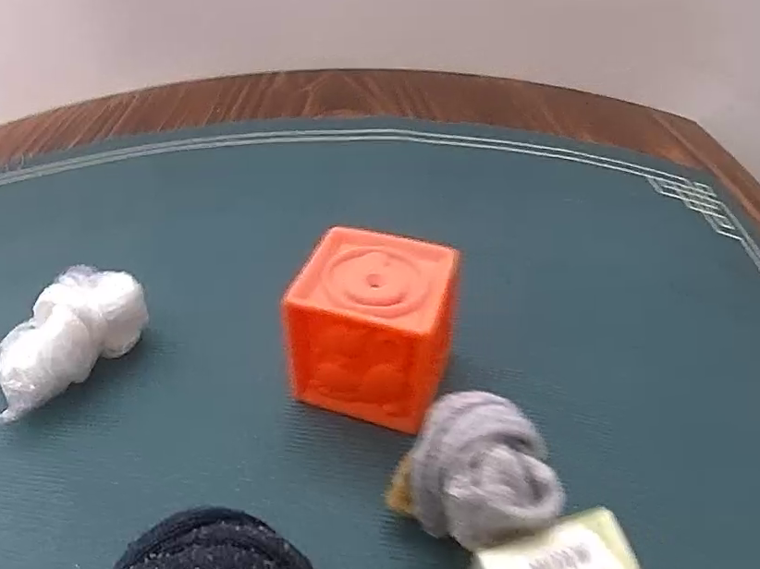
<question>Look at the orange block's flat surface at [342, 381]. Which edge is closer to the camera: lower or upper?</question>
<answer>upper</answer>
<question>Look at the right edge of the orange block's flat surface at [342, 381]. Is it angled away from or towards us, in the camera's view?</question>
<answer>towards</answer>
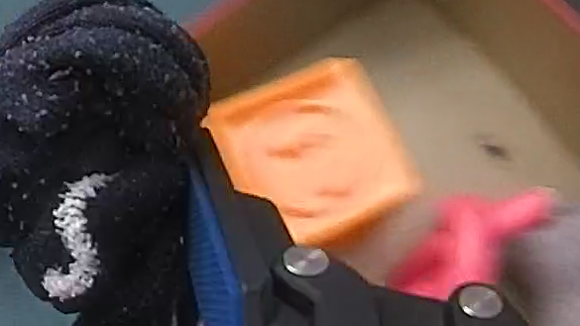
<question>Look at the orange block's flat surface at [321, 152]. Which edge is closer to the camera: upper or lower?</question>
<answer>lower</answer>
